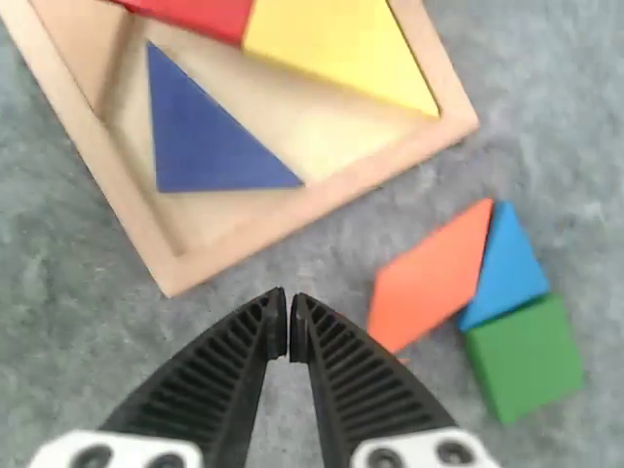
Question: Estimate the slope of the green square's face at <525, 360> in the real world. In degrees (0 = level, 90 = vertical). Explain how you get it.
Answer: Normal (right, down, forward): (0.08, 0.03, -1.00)
Up: (0.07, 0.06, -1.00)
Result: 2°.

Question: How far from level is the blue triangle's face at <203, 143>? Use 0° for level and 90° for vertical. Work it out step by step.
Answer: Normal (right, down, forward): (0.04, 0.09, -1.00)
Up: (0.07, 0.06, -1.00)
Result: 2°.

